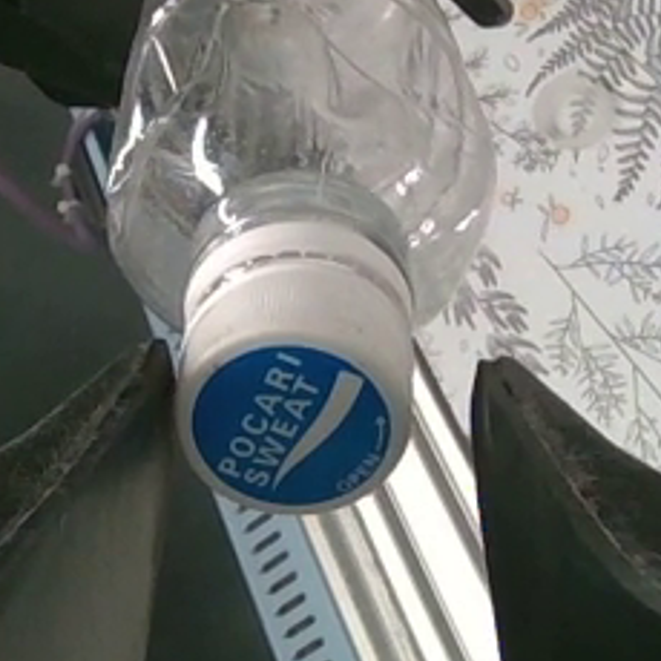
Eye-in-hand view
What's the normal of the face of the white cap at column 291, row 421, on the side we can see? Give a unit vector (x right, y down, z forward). [-0.04, 0.52, -0.85]
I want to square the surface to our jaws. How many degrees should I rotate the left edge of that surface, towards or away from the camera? turn it 2 degrees towards the camera
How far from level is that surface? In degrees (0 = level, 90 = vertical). 53 degrees
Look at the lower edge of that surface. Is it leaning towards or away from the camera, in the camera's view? away
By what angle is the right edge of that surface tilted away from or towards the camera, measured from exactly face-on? 5 degrees towards
